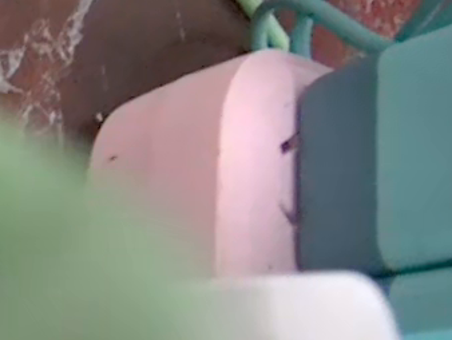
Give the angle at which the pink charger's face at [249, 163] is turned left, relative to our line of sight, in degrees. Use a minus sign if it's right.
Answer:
-61
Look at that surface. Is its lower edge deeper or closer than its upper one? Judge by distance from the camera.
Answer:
closer
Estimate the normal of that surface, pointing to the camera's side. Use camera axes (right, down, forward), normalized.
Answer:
(0.83, -0.26, -0.49)
